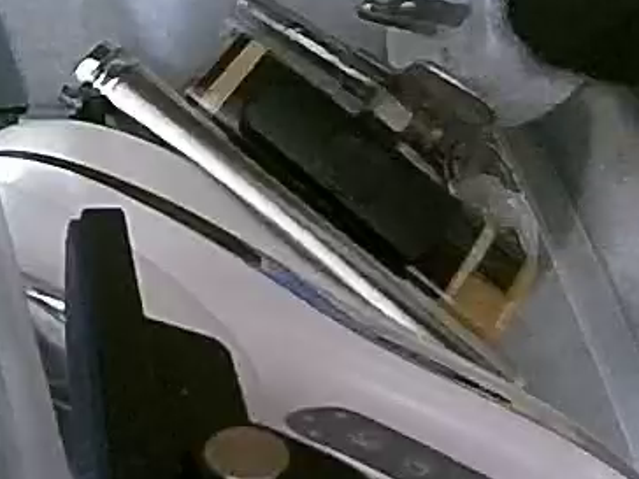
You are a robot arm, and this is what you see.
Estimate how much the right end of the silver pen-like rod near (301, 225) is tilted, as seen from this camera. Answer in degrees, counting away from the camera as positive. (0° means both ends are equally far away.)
2
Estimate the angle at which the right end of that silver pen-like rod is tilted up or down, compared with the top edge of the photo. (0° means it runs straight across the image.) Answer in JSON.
{"direction": "down", "degrees": 39}
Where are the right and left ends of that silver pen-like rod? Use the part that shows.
(512, 395) and (88, 52)
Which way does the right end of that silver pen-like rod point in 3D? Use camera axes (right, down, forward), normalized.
[0.78, 0.63, 0.06]
